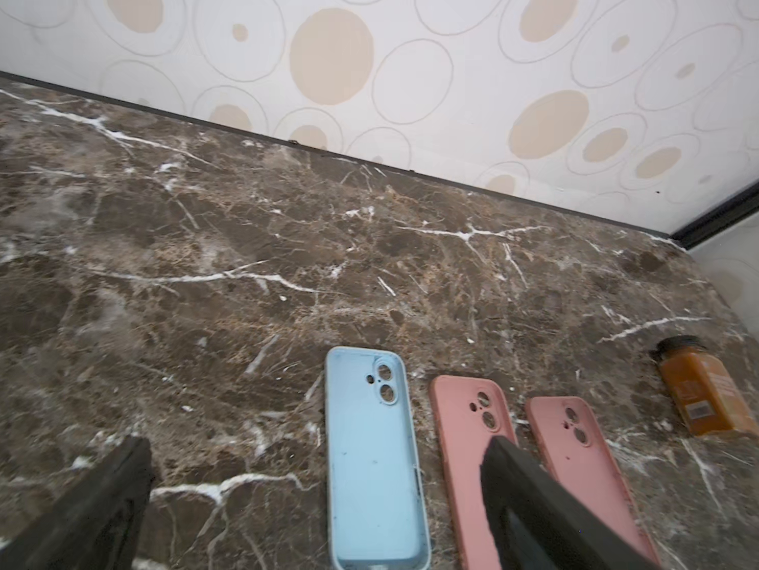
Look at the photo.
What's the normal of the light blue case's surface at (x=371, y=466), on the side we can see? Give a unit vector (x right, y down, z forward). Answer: [0.42, -0.52, -0.74]
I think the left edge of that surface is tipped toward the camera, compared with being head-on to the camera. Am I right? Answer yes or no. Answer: yes
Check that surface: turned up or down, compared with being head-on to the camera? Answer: up
